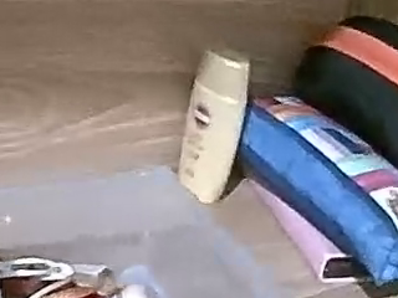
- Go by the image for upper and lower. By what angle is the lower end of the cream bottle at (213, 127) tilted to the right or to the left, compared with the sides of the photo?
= 11° left
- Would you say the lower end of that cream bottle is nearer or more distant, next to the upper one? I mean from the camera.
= more distant
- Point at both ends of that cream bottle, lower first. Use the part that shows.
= (198, 203) and (226, 51)
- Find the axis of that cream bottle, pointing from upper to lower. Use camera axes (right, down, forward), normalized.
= (-0.18, 0.90, 0.40)
